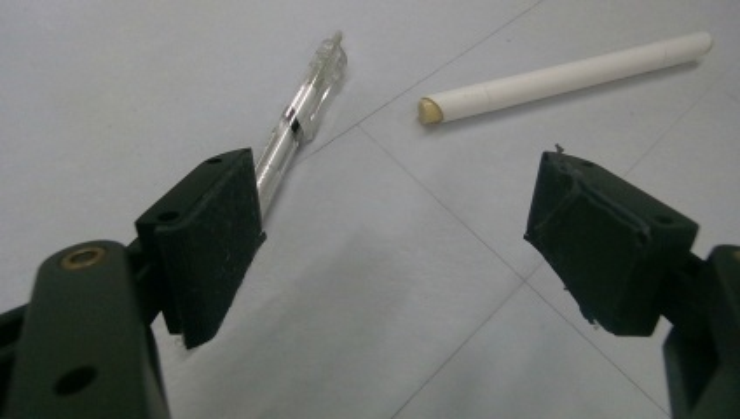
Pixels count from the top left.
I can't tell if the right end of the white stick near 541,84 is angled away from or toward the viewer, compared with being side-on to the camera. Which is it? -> Away from the viewer
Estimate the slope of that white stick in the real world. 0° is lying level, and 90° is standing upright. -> 0°
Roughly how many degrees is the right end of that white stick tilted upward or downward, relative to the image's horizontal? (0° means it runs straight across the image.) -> 14° upward
